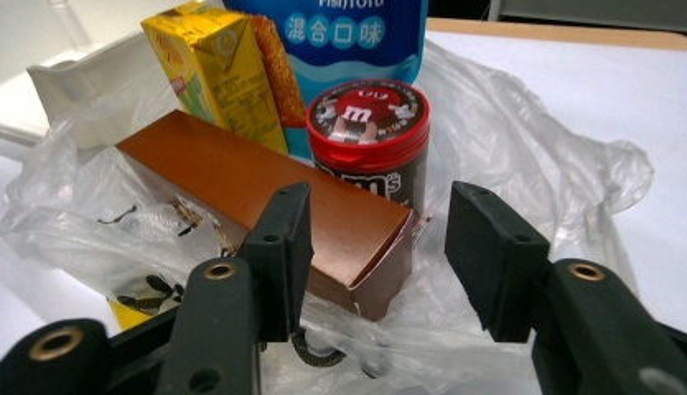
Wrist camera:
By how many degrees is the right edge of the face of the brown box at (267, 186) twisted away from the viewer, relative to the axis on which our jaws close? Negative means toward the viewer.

-8

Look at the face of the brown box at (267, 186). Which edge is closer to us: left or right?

right

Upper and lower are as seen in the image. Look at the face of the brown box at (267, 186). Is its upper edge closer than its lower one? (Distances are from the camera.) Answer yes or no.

no

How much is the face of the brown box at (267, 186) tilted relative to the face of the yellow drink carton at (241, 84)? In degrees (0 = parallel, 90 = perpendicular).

89 degrees

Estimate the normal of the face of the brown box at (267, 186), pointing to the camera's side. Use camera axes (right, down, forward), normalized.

(-0.14, -0.68, -0.72)

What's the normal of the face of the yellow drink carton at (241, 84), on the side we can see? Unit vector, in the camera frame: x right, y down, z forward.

(0.70, 0.44, -0.56)

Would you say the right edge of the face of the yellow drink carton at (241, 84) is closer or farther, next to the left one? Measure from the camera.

farther

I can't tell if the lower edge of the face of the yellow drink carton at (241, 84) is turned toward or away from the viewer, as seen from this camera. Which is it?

away

